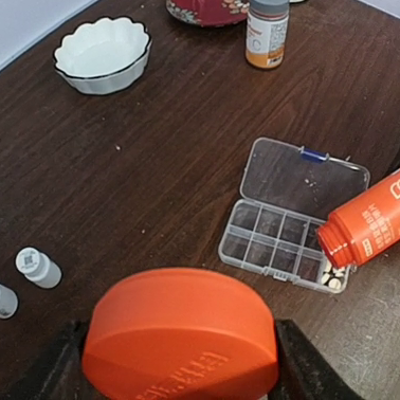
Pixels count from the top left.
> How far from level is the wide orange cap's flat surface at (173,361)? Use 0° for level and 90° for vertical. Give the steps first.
Normal (right, down, forward): [0.01, 0.44, -0.90]
Up: [-0.03, -0.46, -0.89]
Result: 54 degrees
